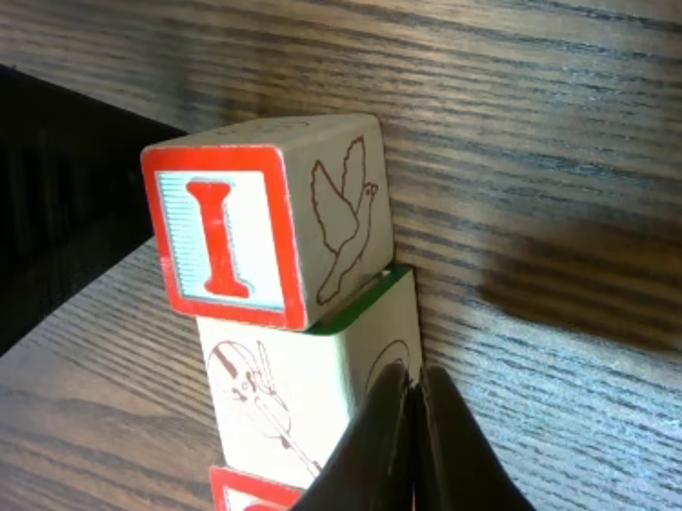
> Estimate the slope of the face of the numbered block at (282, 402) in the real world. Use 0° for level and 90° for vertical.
2°
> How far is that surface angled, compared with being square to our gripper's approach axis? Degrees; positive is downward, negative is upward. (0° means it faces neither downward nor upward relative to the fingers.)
-10
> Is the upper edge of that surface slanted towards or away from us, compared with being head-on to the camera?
Towards us
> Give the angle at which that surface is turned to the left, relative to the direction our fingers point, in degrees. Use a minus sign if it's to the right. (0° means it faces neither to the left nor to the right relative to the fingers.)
23
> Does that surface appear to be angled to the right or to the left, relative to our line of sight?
To the left
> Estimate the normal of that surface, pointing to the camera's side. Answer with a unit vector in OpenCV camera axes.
(-0.50, 0.34, -0.80)
